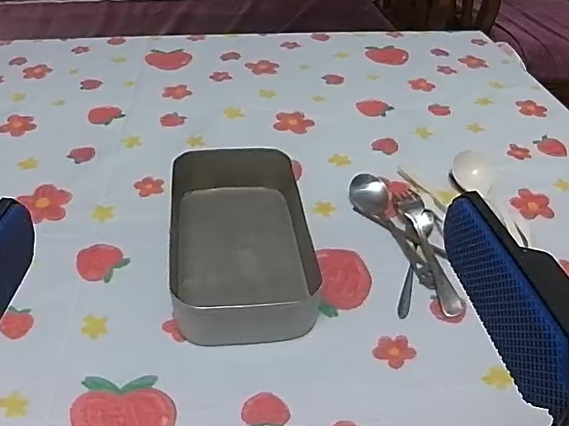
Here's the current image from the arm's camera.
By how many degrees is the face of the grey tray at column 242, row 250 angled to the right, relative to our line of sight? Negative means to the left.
1

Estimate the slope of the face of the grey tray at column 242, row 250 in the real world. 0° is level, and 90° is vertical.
1°.

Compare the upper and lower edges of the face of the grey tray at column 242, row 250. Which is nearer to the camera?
Lower.

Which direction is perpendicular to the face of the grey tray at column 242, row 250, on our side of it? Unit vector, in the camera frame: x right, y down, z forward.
(0.06, -0.73, -0.68)

